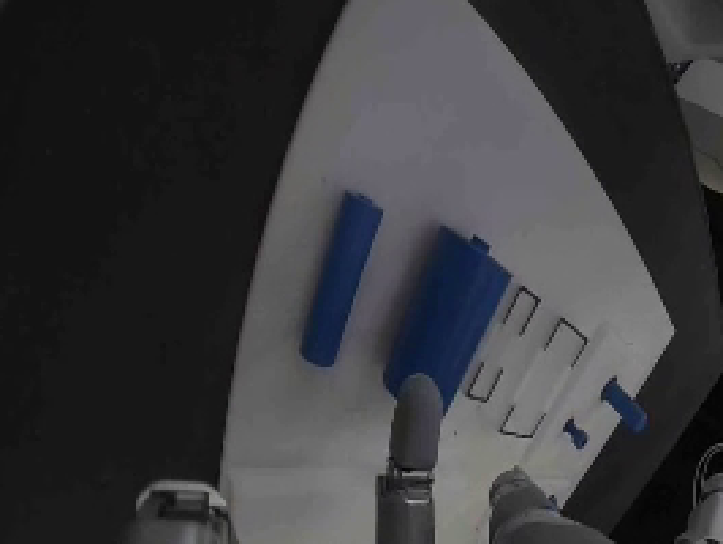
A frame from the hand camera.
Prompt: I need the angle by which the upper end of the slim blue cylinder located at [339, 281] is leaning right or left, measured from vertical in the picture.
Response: 17 degrees right

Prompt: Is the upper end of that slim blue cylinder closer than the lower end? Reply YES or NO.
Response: YES

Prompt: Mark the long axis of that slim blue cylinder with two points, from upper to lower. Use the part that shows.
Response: [367, 198] and [315, 365]

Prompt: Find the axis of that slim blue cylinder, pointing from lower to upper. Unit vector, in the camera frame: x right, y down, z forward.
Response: [0.37, -0.91, -0.18]

